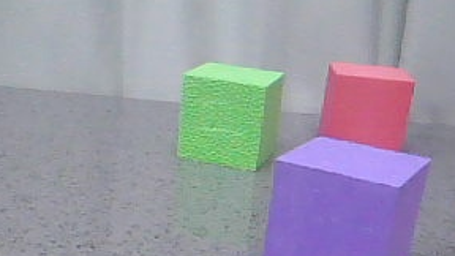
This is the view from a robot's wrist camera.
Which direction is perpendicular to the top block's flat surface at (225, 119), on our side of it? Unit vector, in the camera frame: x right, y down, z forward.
x=-0.30, y=0.22, z=-0.93
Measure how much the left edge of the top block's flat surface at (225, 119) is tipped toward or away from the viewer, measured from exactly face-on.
Away from the viewer by 18 degrees.
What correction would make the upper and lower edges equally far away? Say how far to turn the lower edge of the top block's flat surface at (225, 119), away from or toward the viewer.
Turn it toward the viewer by 13 degrees.
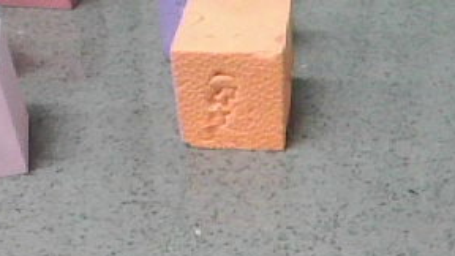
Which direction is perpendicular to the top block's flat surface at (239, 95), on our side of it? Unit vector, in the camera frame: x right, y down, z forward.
x=-0.13, y=0.55, z=-0.83
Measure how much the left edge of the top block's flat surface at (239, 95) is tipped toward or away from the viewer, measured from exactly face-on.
Away from the viewer by 8 degrees.
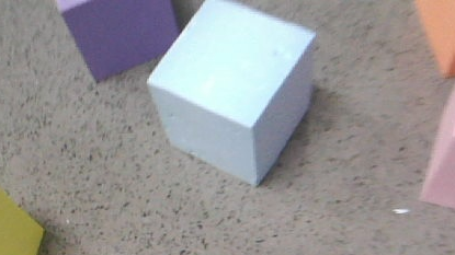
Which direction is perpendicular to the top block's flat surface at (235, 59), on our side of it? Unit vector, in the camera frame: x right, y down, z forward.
x=-0.11, y=-0.53, z=-0.84
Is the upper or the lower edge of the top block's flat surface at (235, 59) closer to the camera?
The lower edge.
